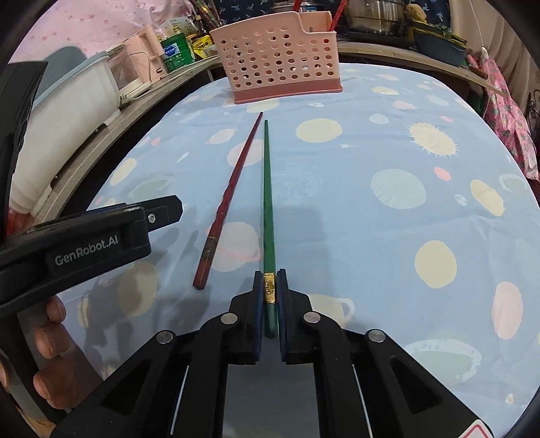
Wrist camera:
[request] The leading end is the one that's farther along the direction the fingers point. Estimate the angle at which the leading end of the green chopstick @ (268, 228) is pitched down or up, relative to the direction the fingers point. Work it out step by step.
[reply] Ends: upper (266, 119); lower (271, 338)
Axis, lower to upper (right, down, forward): (-0.02, -0.77, 0.64)
Fingers: (0.00, -0.22, 0.98)
Result: 38° up
